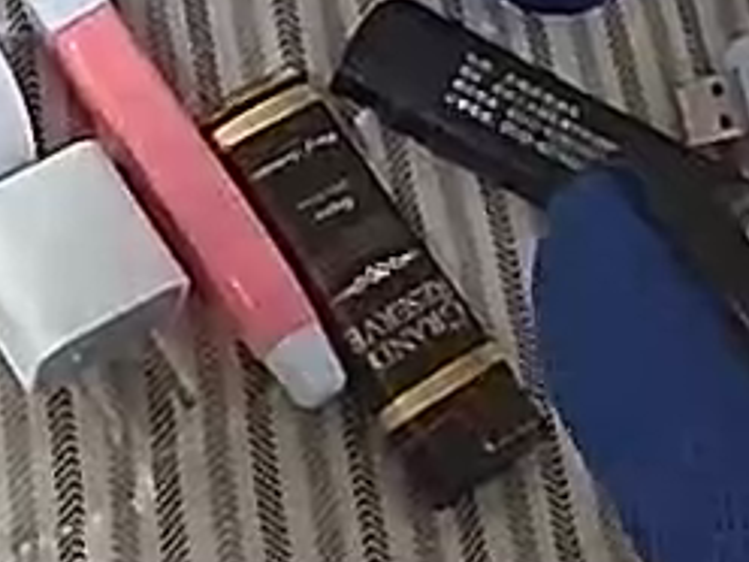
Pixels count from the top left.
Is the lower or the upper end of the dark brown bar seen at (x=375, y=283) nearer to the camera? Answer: The lower end.
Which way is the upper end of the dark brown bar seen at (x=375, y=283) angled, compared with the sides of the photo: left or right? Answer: Left.
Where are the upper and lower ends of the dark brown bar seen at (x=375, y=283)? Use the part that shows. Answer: (x=258, y=80) and (x=489, y=487)
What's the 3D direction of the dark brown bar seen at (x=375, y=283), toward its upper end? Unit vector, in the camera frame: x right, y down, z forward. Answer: x=-0.49, y=-0.85, z=0.21
